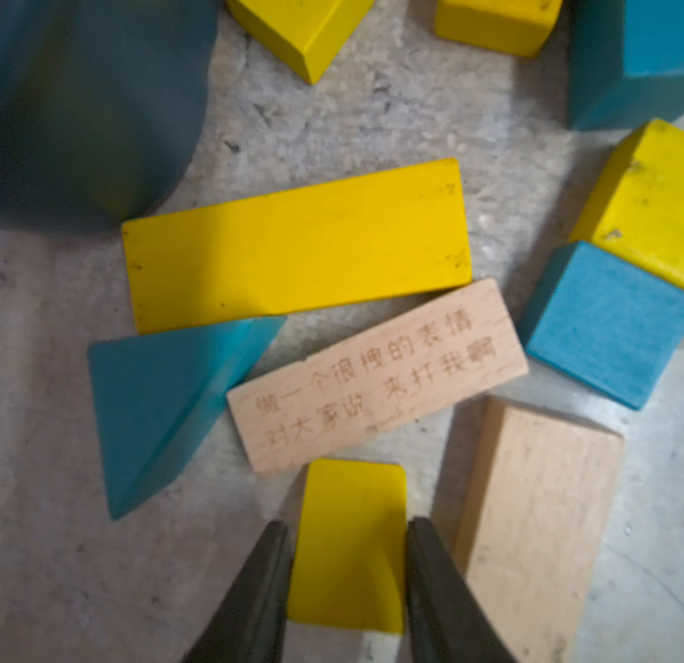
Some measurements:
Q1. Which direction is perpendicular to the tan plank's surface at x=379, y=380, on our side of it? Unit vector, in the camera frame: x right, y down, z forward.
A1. x=-0.11, y=0.04, z=-0.99

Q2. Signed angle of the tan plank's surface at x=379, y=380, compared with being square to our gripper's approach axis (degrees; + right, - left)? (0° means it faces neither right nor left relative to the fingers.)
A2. -7

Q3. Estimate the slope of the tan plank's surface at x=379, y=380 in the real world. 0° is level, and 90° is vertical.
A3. 0°

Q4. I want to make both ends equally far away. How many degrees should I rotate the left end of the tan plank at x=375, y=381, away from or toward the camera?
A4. Turn it 5° toward the camera

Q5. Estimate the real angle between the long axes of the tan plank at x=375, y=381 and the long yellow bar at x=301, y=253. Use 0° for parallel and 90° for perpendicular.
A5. 13°

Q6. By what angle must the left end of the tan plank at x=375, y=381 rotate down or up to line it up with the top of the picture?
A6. Turn it 23° up

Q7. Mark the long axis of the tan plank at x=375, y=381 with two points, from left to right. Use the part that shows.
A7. x=240, y=438 and x=514, y=323

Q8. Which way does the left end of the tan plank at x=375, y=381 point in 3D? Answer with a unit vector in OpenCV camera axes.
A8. x=-0.92, y=0.38, z=0.12

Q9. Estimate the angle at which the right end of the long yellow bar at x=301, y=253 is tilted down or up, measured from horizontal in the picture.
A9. 12° up

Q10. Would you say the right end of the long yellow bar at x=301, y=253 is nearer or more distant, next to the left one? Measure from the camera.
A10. Nearer

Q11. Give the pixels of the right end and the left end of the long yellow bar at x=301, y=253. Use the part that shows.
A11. x=466, y=218 and x=126, y=289

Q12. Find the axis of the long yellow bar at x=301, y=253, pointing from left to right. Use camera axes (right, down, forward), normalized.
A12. x=0.98, y=-0.17, z=-0.11

